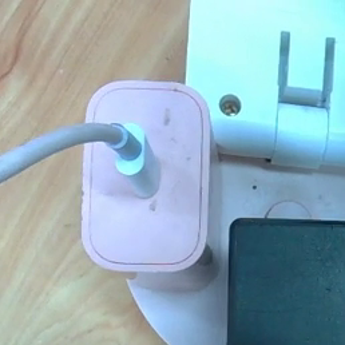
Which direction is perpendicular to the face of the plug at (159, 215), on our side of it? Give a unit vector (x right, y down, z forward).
x=-0.07, y=-0.26, z=-0.96

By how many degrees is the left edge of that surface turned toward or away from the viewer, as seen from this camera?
away from the viewer by 5°

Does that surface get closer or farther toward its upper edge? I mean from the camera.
farther

